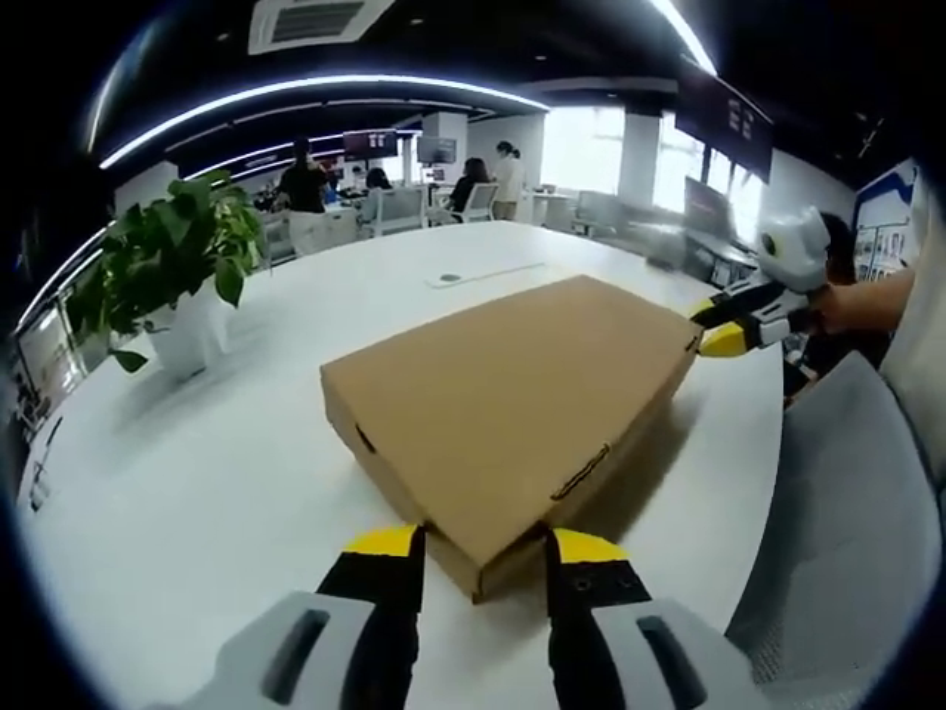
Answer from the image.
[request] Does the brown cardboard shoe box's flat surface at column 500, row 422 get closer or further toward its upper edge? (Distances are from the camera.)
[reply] further
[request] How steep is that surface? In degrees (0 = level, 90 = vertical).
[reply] 2 deg
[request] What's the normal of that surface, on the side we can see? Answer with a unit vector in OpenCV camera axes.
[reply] [0.02, -0.83, -0.56]
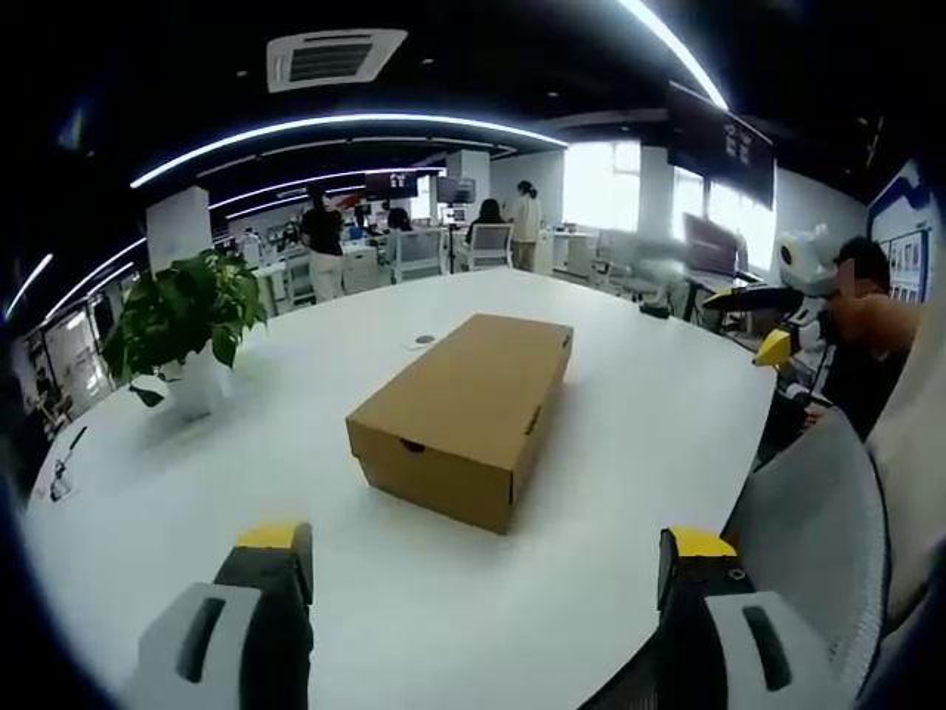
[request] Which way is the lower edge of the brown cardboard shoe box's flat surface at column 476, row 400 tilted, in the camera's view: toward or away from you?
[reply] toward me
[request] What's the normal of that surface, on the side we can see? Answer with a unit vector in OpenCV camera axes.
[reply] [-0.02, -0.90, -0.44]
